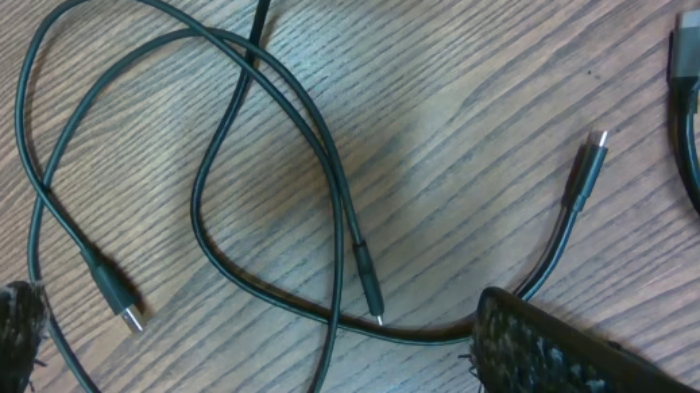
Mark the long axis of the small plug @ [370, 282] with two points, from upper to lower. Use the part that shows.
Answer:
[359, 243] and [381, 325]
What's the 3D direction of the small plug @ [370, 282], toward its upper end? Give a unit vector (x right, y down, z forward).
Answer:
(-0.25, -0.95, -0.18)
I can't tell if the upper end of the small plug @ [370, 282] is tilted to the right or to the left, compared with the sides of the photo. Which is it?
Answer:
to the left
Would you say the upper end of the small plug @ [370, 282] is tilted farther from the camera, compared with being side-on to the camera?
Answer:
no
